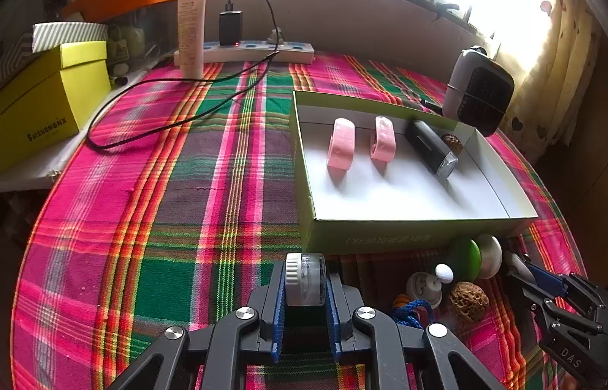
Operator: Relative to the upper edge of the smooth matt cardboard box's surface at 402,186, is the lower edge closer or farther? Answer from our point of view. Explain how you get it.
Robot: Normal (right, down, forward): (0.14, -0.64, -0.76)
Result: Closer.
